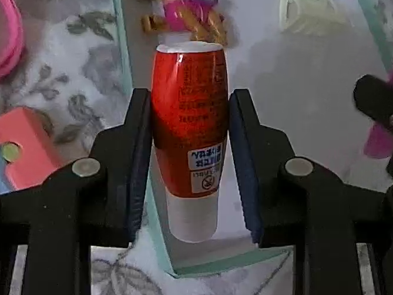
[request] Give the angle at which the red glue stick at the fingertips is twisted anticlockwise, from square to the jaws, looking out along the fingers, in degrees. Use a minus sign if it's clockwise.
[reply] 1
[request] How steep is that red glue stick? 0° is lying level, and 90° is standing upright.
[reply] 36°
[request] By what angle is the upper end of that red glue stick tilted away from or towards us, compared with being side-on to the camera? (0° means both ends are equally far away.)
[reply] towards us by 30°
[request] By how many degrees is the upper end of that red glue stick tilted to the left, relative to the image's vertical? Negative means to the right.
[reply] 0
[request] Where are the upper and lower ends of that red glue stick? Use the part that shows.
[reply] (190, 41) and (191, 242)
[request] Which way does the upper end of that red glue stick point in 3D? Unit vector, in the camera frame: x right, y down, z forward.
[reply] (0.00, -0.88, -0.48)
